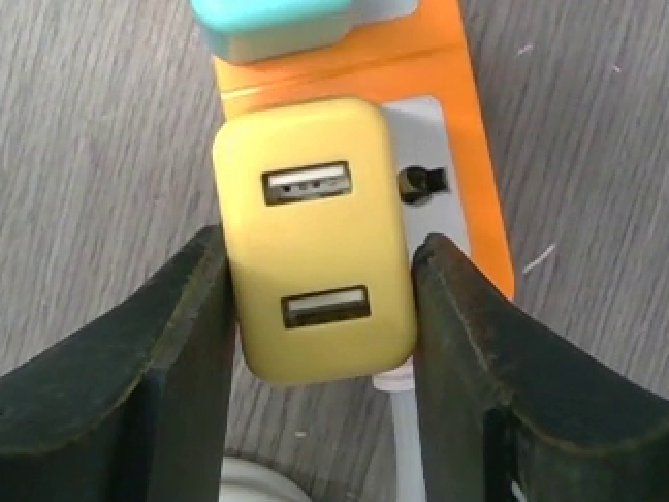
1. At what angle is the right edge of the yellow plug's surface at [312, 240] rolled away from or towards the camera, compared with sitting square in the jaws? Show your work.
Normal (right, down, forward): (0.02, 0.18, -0.98)
Line between the fingertips: (1.00, 0.00, 0.00)
Result: away by 1 deg
